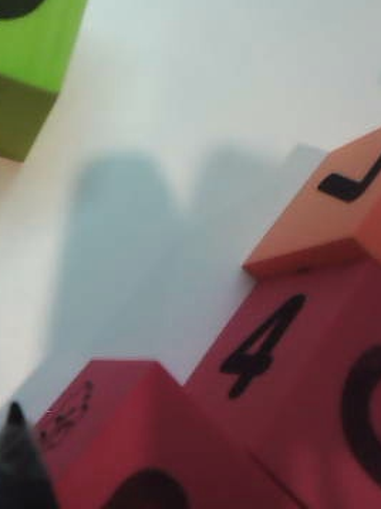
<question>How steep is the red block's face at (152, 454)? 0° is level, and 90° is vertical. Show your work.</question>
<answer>Normal (right, down, forward): [0.41, -0.15, -0.90]
Up: [0.41, -0.16, -0.90]
Result: 0°.</answer>
